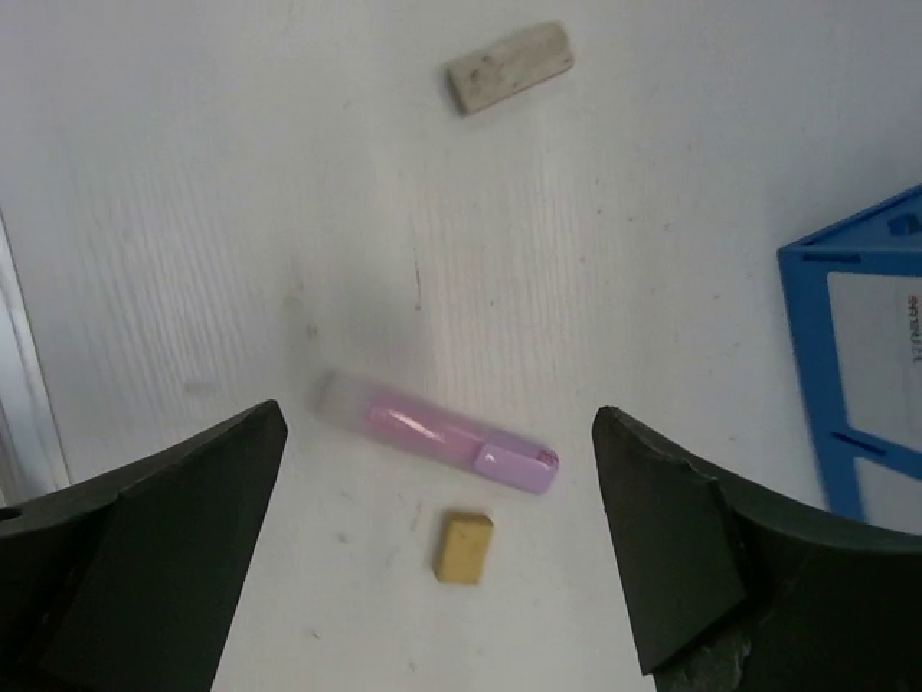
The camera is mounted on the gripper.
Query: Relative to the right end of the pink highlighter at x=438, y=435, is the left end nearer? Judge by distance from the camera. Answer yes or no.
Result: Yes.
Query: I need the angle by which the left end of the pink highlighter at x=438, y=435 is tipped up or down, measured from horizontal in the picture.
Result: Up by 20°.
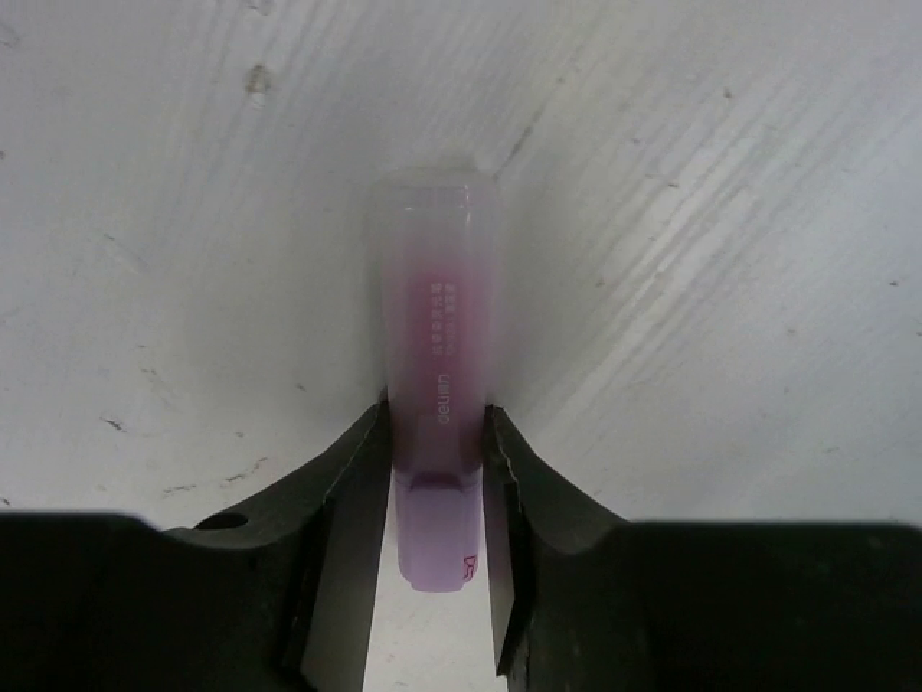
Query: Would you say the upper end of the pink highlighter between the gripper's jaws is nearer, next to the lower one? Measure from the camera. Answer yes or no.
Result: Yes.
